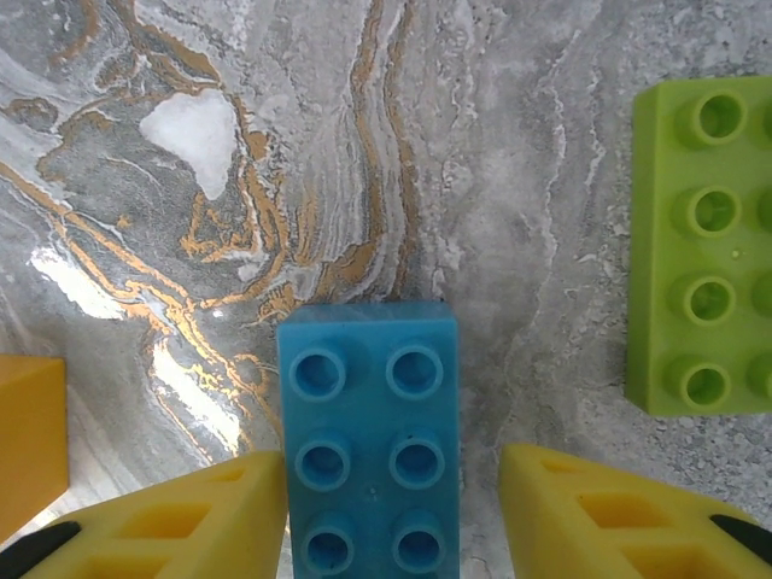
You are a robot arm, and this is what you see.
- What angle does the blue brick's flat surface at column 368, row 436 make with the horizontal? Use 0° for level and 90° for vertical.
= 2 degrees
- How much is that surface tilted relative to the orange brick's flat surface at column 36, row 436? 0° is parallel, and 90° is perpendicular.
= 86 degrees
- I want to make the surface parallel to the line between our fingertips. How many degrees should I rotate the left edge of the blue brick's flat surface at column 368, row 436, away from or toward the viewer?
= 0 degrees
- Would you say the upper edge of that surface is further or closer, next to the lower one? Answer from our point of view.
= Closer
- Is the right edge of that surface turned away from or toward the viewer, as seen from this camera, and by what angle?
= Toward by 3 degrees
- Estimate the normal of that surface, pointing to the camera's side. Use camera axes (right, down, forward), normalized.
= x=-0.01, y=0.12, z=-0.99
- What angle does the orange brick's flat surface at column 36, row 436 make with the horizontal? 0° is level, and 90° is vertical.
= 87 degrees
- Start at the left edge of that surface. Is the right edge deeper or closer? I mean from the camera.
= Deeper
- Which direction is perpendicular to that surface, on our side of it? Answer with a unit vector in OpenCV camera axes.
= x=1.00, y=0.07, z=-0.07
